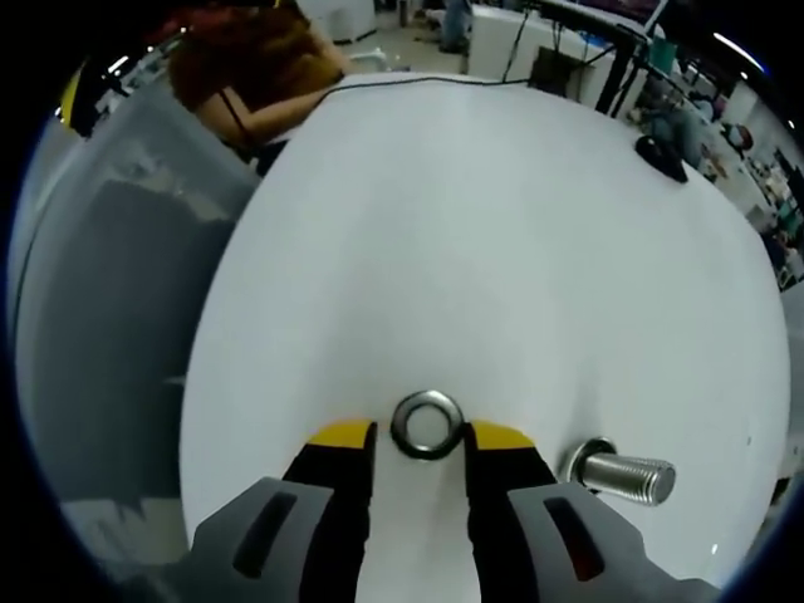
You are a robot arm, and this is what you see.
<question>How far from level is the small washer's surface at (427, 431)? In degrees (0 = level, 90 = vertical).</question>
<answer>1 deg</answer>
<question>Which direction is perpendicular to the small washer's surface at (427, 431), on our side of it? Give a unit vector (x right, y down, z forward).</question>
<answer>(-0.05, -0.38, -0.92)</answer>
